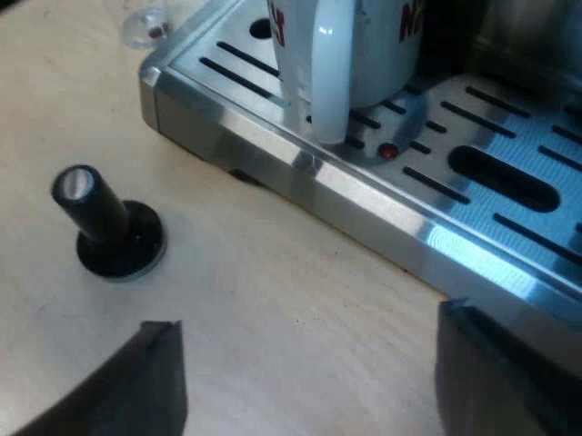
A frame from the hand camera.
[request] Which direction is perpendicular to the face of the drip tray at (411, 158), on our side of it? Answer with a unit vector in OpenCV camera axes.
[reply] (-0.09, -0.49, -0.87)
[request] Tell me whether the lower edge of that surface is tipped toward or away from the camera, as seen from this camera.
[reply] toward
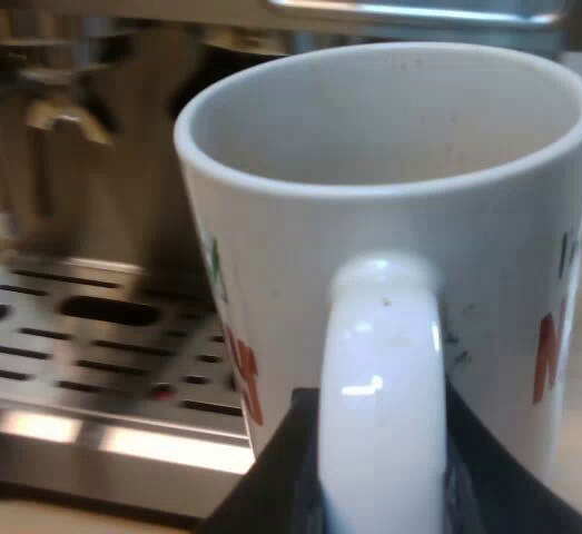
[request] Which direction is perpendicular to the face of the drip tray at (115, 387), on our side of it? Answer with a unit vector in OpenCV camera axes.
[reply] (-0.02, -0.83, -0.56)
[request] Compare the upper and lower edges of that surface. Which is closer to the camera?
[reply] lower
